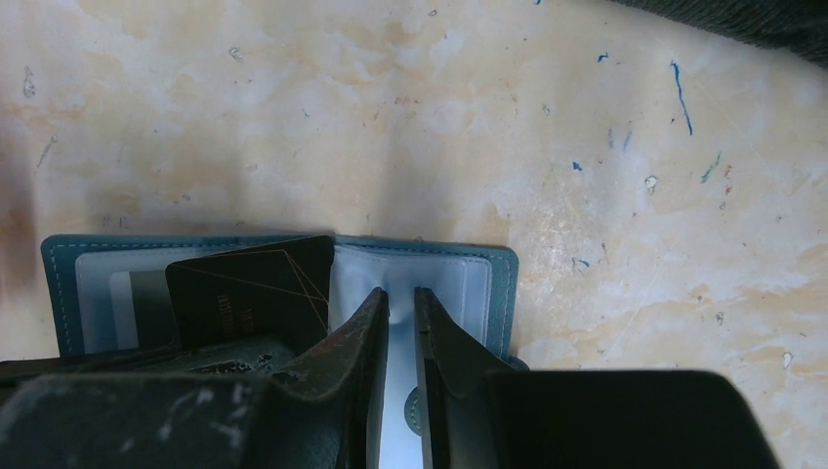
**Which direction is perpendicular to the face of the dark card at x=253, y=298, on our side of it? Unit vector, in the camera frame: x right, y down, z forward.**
[0.43, 0.14, -0.89]

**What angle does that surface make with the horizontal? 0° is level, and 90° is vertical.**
30 degrees.

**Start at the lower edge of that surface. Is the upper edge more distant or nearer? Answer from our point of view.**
Nearer.

